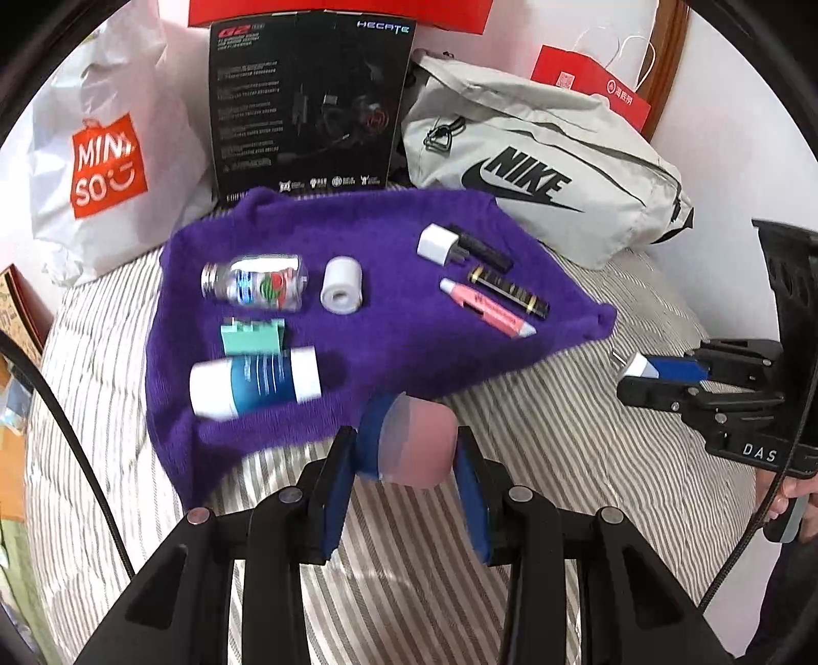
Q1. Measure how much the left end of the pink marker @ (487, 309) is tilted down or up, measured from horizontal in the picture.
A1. 33° up.

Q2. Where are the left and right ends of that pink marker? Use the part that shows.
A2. (441, 281) and (532, 339)

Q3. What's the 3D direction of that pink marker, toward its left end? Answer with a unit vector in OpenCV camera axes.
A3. x=-0.81, y=-0.53, z=0.24

